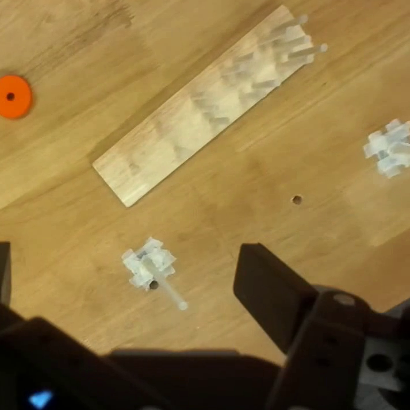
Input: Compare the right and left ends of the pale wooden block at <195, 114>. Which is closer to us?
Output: Left.
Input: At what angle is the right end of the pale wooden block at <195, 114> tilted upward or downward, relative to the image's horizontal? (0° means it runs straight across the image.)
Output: 39 degrees up.
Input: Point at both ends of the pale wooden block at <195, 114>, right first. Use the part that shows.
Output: <303, 26> and <107, 186>
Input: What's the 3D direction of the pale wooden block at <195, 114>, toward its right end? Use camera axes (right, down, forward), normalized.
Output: (0.75, -0.63, 0.20)
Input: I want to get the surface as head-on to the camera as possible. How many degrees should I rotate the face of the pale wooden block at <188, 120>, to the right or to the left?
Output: Turn it 20 degrees left.
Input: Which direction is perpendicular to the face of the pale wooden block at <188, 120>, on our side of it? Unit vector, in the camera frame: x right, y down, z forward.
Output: (0.38, 0.16, -0.91)
